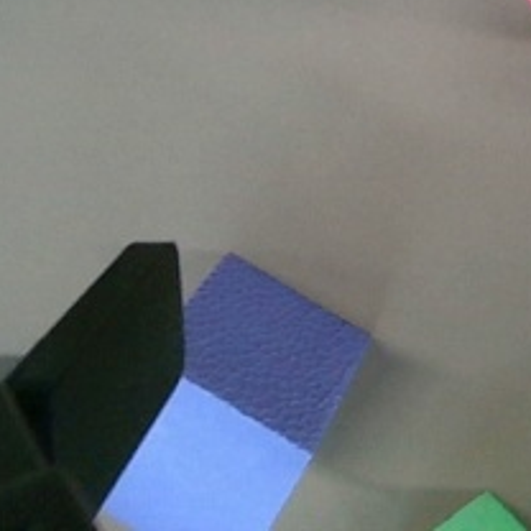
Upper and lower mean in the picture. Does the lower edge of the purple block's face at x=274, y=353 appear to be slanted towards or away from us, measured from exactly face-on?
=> Towards.
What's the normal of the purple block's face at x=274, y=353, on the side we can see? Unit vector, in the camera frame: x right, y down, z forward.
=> x=0.37, y=-0.70, z=-0.61
